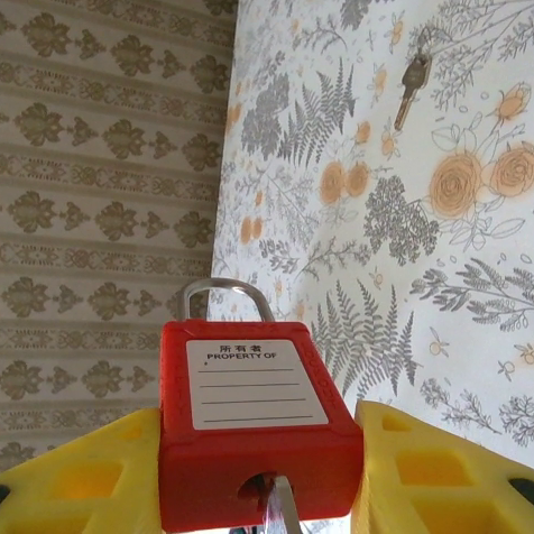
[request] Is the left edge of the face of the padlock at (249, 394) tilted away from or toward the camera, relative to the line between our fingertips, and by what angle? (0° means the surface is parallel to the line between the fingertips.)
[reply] toward by 5°
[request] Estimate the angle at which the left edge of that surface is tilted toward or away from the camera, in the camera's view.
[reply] toward by 6°
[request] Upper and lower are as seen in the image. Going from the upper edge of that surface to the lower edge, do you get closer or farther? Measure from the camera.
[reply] closer
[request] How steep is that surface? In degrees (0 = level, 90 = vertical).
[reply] 81°
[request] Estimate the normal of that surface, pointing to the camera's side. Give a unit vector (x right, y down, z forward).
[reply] x=0.09, y=-0.90, z=-0.43
